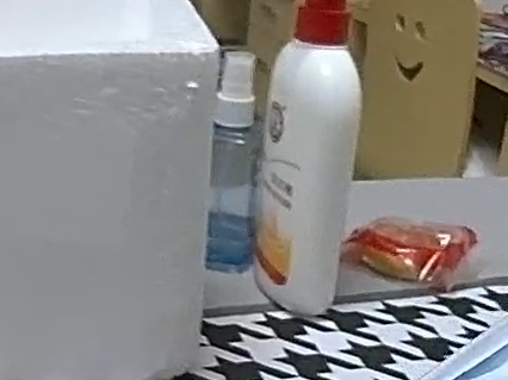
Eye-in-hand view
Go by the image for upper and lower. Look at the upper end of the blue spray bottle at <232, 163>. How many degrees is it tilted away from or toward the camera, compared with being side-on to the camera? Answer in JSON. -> {"direction": "toward", "degrees": 15}
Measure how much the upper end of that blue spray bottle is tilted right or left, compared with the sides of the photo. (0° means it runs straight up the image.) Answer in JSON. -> {"direction": "right", "degrees": 3}
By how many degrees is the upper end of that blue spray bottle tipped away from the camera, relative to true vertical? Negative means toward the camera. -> 7
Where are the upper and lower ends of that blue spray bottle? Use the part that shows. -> <240, 51> and <227, 276>
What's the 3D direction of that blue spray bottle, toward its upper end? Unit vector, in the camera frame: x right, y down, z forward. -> (0.06, -0.96, -0.28)
